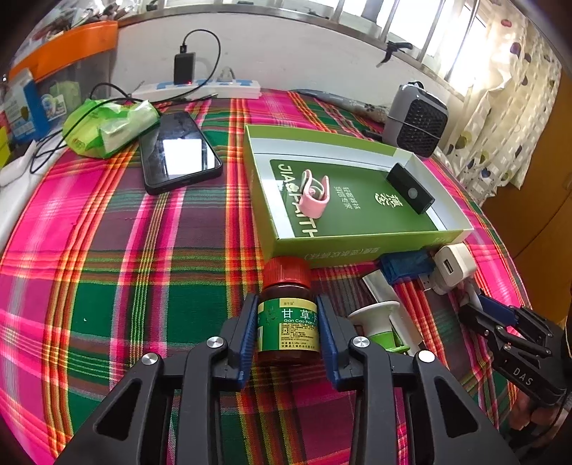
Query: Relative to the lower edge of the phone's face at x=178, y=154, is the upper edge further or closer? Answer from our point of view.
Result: Further
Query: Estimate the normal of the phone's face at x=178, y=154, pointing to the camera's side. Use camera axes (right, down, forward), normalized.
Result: (0.21, -0.61, -0.76)
